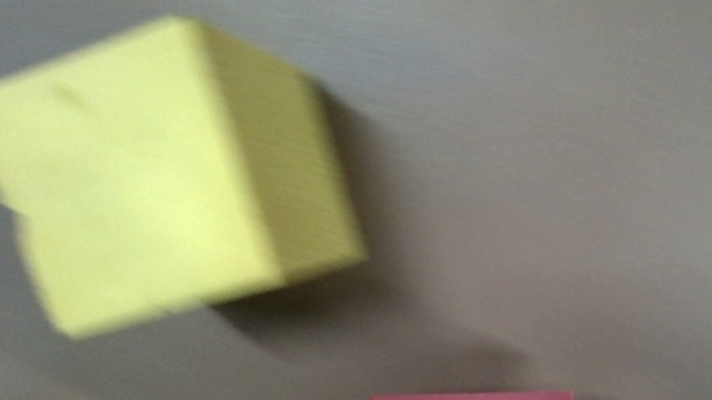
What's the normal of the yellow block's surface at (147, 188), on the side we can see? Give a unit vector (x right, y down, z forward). [-0.35, 0.01, -0.94]
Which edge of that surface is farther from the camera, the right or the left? the left edge
